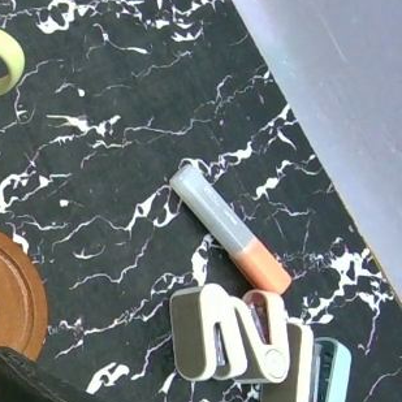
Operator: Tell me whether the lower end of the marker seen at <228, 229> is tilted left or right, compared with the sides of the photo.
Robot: Right
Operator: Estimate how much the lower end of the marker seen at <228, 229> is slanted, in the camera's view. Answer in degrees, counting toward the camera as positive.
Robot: -15
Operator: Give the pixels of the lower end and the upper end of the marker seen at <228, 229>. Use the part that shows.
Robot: <281, 293> and <179, 170>
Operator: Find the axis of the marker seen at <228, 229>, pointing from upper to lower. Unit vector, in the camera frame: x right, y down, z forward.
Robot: [0.58, 0.79, 0.20]
